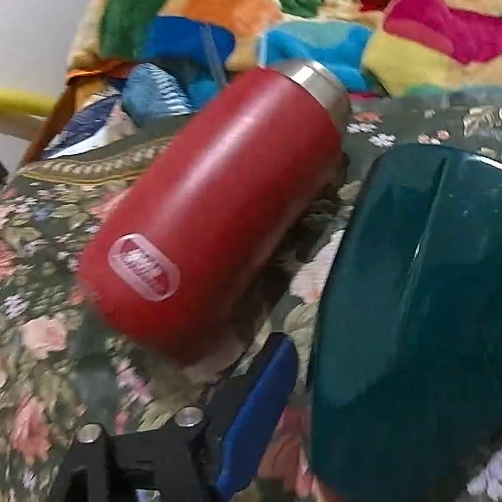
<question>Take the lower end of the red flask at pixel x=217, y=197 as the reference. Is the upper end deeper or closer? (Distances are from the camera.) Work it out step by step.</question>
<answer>Ends: upper x=330, y=72; lower x=124, y=336
Axis, lower to upper (right, down, forward): (0.57, -0.79, 0.21)
Result: deeper</answer>
